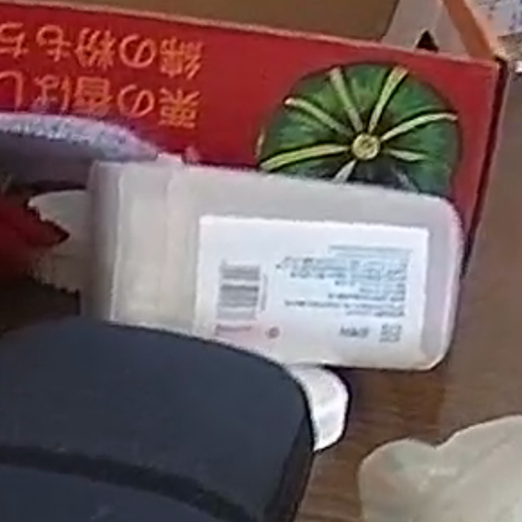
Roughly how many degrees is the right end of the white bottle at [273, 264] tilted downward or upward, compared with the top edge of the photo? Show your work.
Ends: right [460, 301]; left [84, 229]
Result: downward by 11°
